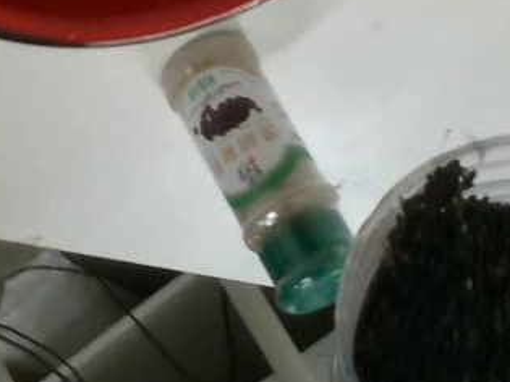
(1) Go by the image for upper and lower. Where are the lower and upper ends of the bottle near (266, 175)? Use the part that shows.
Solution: (335, 302) and (194, 40)
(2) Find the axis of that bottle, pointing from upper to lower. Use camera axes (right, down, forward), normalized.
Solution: x=0.42, y=0.80, z=-0.42
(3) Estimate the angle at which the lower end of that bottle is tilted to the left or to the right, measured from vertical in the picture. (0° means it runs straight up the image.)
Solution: 28° to the right
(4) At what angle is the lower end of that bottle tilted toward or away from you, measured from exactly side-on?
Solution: 26° toward me
